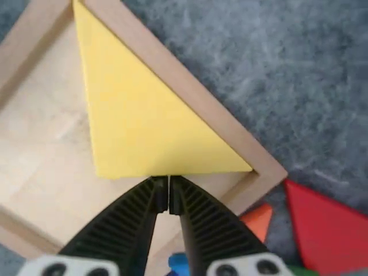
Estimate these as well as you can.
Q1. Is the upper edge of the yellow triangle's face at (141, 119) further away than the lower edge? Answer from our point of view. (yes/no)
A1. no

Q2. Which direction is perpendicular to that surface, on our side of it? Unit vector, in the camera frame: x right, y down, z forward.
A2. x=0.08, y=0.31, z=-0.95

